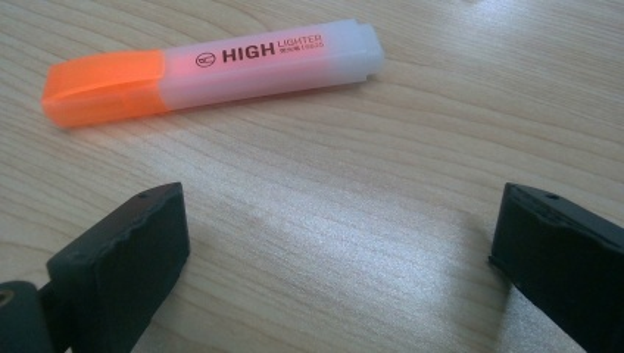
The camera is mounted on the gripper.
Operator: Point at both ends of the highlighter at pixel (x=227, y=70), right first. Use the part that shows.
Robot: (x=382, y=46) and (x=39, y=100)
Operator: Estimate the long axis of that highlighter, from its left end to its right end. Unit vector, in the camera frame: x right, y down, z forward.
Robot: x=0.98, y=-0.18, z=0.09
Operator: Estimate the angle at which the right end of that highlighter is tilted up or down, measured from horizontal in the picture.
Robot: Up by 9 degrees.
